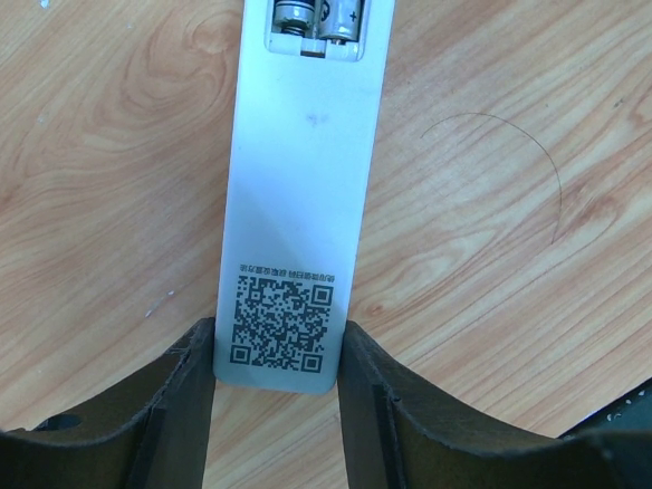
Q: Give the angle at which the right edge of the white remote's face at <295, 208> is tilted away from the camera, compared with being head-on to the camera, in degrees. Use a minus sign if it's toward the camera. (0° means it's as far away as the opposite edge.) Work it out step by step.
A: Normal (right, down, forward): [0.07, 0.20, -0.98]
Result: 0
